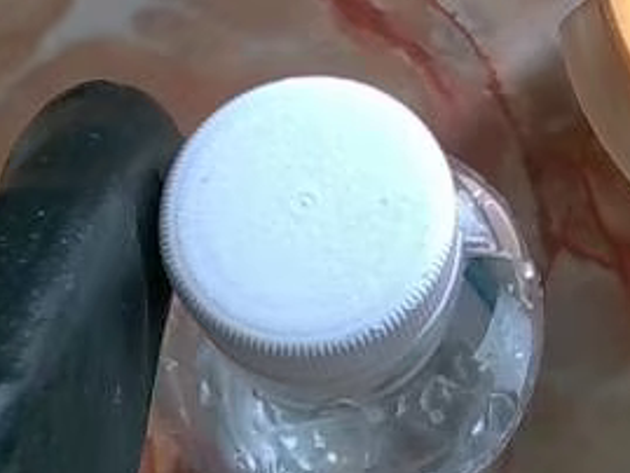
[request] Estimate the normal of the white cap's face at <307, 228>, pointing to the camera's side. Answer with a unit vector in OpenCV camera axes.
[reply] x=-0.06, y=-0.35, z=-0.94
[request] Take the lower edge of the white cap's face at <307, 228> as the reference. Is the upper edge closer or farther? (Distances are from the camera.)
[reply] farther
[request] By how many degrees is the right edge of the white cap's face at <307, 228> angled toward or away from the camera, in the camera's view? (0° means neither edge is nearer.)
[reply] toward by 4 degrees
